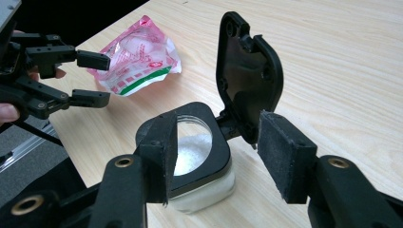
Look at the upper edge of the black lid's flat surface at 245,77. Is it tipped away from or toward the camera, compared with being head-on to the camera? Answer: Toward the camera
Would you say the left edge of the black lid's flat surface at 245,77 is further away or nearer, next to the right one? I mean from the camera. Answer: Further away
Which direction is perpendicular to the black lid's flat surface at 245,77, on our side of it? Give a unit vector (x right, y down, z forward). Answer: [-0.96, 0.23, -0.17]
